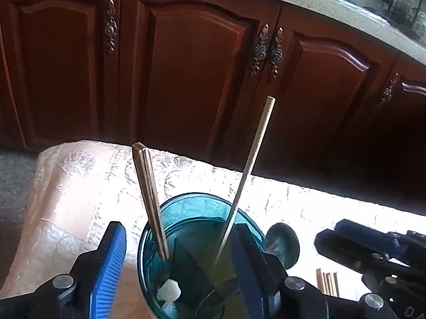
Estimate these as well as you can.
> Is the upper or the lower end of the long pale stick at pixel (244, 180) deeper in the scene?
Lower.
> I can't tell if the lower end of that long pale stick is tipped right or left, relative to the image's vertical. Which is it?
Left.
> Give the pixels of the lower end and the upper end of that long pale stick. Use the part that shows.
(213, 263) and (271, 96)
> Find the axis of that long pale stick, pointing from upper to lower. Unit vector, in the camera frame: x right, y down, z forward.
x=-0.27, y=0.91, z=0.30
